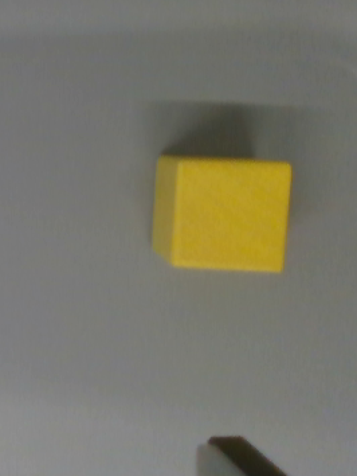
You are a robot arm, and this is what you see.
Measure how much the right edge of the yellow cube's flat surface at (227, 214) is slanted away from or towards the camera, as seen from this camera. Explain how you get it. Normal (right, down, forward): x=0.23, y=0.07, z=-0.97
Result: Away from the camera by 16 degrees.
